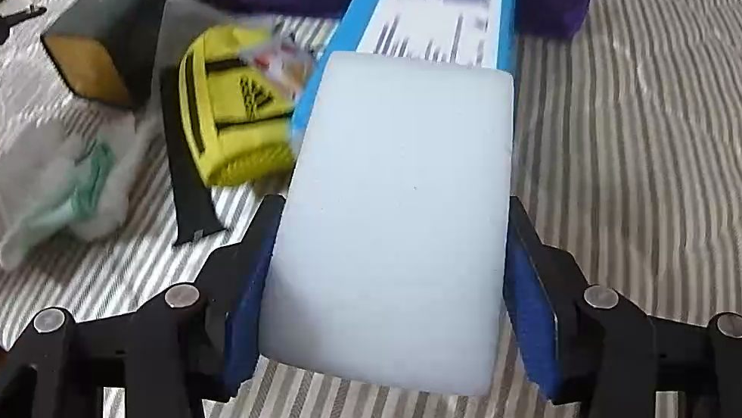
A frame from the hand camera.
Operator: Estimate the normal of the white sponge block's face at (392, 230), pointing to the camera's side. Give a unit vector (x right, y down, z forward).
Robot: (-0.08, -0.30, -0.95)
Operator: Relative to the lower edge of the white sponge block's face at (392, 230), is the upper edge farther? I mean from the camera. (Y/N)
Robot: Y
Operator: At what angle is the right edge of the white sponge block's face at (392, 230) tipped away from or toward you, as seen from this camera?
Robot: Toward me by 2 degrees.
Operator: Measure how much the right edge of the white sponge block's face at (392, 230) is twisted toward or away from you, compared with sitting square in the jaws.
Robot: Toward me by 2 degrees.
